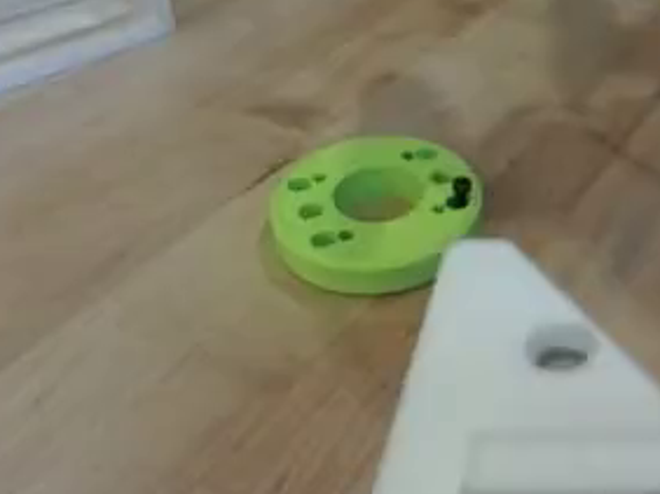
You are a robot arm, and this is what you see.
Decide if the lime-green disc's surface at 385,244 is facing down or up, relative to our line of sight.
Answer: Up.
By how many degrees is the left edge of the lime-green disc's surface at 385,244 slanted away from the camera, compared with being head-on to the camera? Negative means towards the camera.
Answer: 7
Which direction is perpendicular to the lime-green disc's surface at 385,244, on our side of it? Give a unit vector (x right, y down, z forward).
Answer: x=-0.12, y=-0.69, z=-0.71
